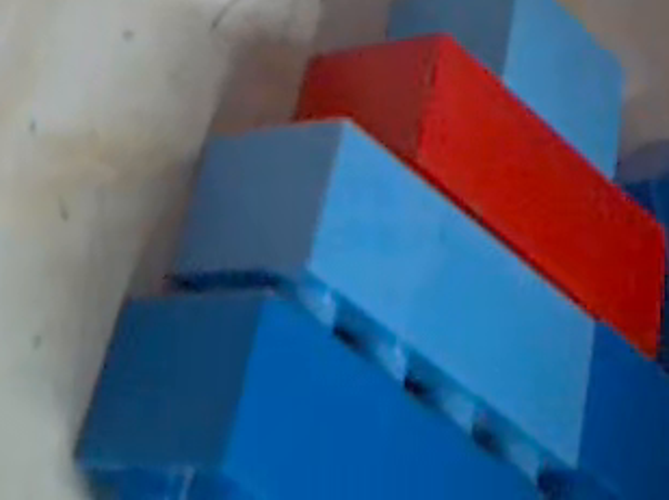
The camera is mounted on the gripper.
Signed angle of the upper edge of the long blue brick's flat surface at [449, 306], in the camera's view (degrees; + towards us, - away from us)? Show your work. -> Normal (right, down, forward): [0.69, -0.04, -0.72]
Result: -3
